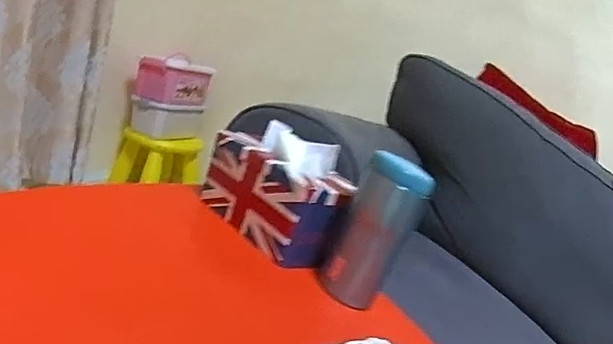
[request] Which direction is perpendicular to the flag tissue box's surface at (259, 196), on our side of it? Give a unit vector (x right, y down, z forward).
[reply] [-0.67, -0.09, -0.74]
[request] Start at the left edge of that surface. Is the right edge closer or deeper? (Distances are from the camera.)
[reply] closer
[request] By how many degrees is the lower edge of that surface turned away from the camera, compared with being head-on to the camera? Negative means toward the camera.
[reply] -3
